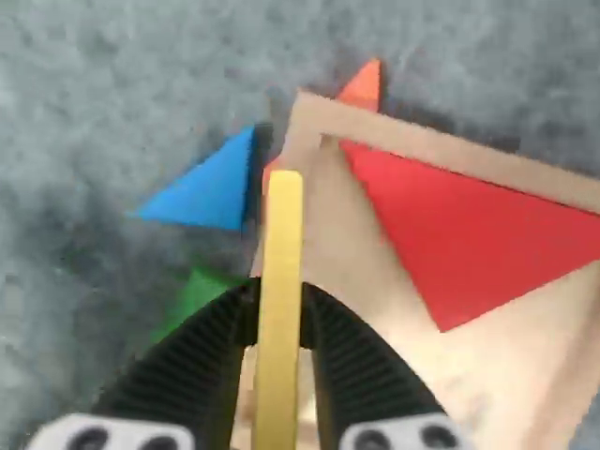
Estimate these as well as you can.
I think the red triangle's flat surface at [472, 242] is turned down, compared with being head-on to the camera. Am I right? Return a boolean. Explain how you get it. Normal (right, down, forward): [-0.17, 0.22, -0.96]
Result: True
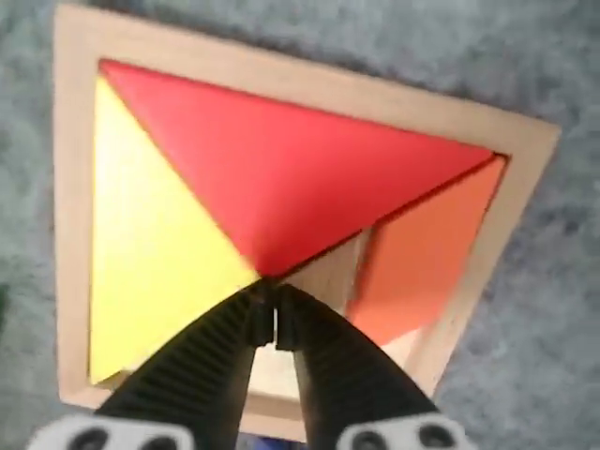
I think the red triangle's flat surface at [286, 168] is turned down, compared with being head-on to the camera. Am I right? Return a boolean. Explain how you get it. Normal (right, down, forward): [-0.03, 0.42, -0.91]
Result: True
